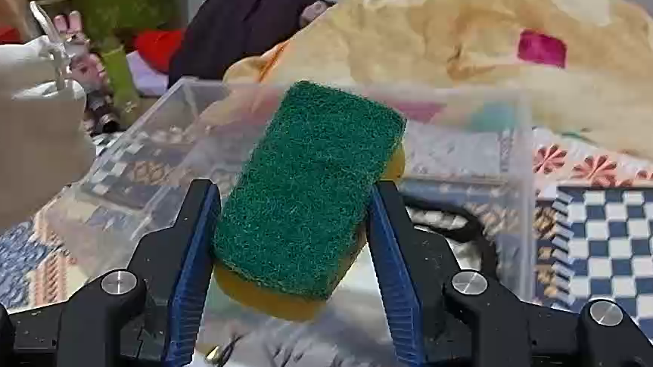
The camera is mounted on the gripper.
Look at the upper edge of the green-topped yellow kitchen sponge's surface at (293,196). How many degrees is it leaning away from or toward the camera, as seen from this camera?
away from the camera by 20°
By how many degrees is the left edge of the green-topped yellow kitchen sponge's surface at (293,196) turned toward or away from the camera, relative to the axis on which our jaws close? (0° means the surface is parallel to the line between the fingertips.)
away from the camera by 2°
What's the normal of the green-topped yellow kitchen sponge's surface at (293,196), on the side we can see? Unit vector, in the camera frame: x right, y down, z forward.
[0.03, -0.36, -0.93]
